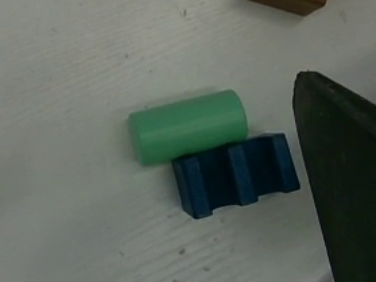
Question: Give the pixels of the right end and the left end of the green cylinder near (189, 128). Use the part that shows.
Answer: (245, 114) and (133, 141)

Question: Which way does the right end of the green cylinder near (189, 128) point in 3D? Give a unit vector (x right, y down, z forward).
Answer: (0.96, -0.23, 0.18)

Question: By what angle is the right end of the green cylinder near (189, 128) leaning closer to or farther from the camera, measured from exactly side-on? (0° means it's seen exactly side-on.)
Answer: Farther by 11 deg.

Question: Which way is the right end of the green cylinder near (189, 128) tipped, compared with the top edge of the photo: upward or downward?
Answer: Up.

